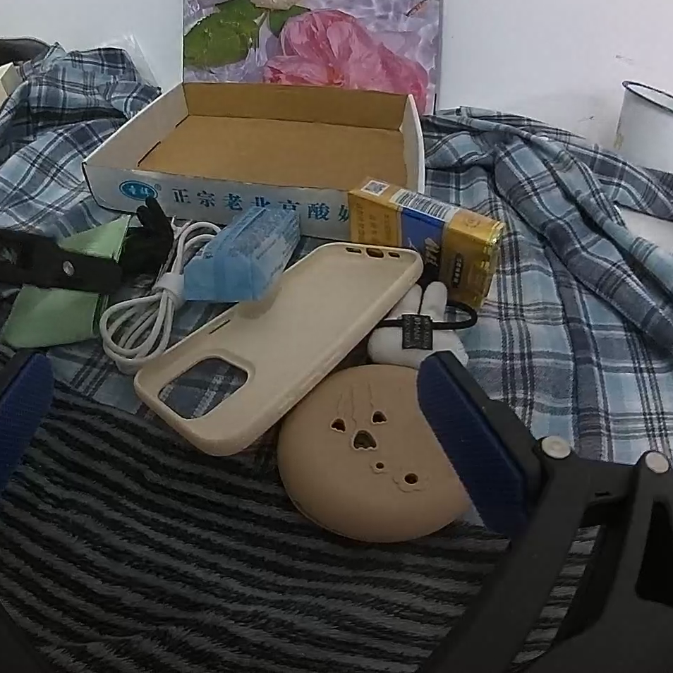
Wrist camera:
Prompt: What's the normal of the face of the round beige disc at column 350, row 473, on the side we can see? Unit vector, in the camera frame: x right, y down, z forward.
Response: x=0.06, y=-0.70, z=-0.71

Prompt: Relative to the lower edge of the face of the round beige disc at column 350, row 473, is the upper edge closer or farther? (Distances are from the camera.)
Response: farther

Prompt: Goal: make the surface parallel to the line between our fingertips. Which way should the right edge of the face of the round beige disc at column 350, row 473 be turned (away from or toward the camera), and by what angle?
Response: turn it 5 degrees away from the camera

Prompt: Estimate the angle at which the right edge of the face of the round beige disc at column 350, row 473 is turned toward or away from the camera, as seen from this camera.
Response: 7 degrees away

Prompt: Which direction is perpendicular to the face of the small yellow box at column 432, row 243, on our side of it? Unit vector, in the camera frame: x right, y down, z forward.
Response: x=-0.61, y=0.63, z=-0.48

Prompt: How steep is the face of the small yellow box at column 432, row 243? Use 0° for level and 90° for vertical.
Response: 82 degrees

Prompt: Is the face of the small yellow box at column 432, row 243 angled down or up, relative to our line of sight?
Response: down

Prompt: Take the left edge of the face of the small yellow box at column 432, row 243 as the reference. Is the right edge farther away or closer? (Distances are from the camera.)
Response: closer

